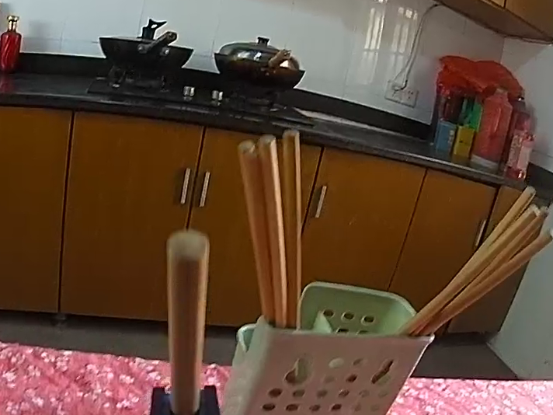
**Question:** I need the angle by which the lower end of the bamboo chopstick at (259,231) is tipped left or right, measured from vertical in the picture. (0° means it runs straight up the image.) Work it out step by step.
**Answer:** Ends: lower (269,323); upper (246,140)
Result: Right by 7 degrees

